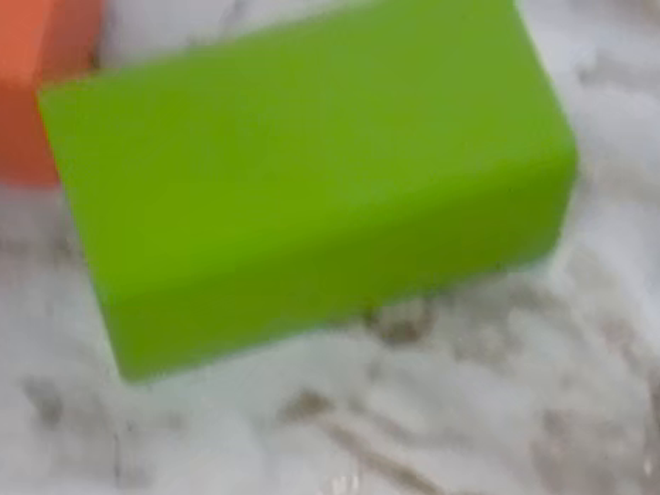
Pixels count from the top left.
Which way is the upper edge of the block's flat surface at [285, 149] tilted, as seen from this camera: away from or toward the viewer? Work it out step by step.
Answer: Normal (right, down, forward): x=0.00, y=-0.66, z=-0.75
Result: away from the viewer
